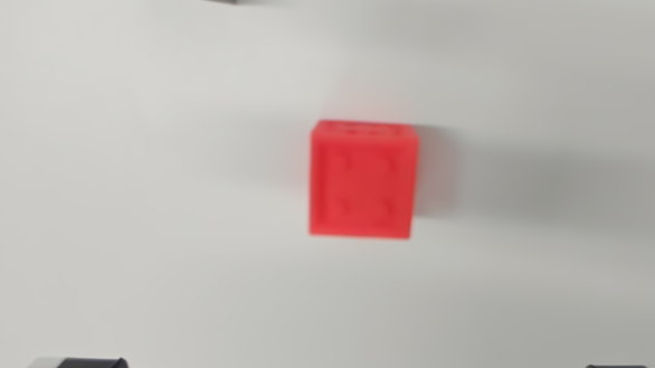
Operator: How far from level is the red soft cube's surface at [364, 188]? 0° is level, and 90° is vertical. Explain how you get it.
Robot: Normal (right, down, forward): x=-0.03, y=0.20, z=-0.98
Up: x=-0.07, y=0.21, z=-0.97
Result: 2 degrees.
